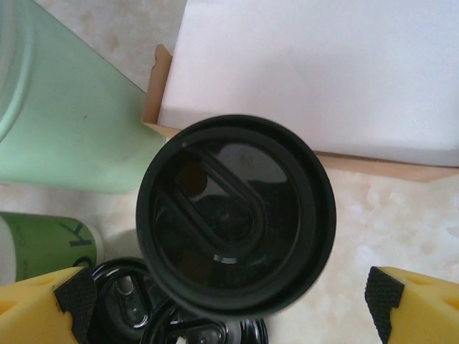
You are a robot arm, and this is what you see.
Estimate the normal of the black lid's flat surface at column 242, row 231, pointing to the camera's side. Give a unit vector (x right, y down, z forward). [-0.22, -0.12, -0.97]
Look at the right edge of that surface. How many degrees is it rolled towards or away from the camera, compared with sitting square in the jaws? 13 degrees towards the camera.
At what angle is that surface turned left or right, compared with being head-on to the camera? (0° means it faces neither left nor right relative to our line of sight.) 10 degrees left.
